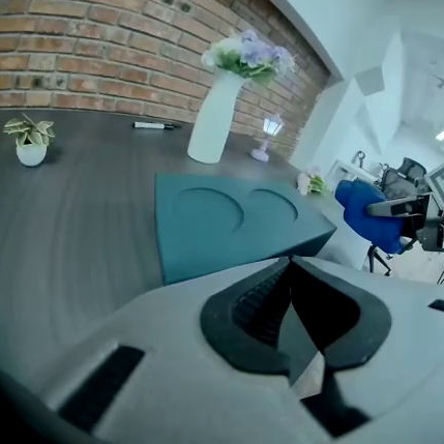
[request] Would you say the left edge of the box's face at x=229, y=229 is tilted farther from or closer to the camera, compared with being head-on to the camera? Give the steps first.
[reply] Normal (right, down, forward): (0.21, -0.70, -0.69)
Result: Closer to the camera
